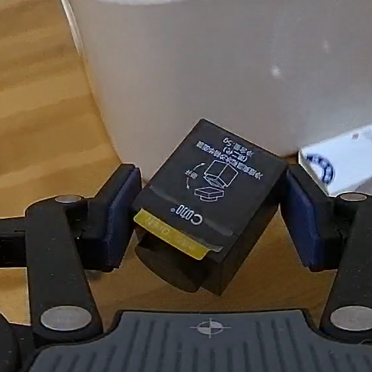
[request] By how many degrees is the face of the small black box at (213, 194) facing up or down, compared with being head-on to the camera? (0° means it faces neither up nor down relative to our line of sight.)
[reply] Up by 28 degrees
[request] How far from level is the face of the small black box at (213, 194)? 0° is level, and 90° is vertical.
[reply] 10 degrees
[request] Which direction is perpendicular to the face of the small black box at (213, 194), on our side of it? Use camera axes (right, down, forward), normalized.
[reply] x=0.02, y=-0.49, z=-0.87
